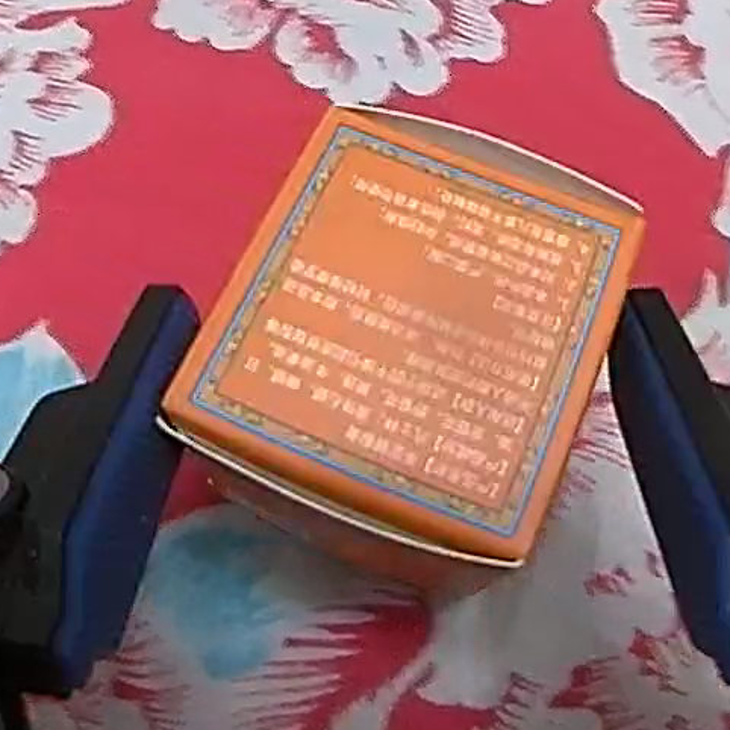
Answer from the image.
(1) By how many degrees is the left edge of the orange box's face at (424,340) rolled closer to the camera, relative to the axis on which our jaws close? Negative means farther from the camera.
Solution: 3
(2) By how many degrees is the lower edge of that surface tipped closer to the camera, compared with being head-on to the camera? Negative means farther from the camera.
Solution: 21
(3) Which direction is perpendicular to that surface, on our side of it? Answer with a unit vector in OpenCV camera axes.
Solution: [0.02, -0.33, -0.94]
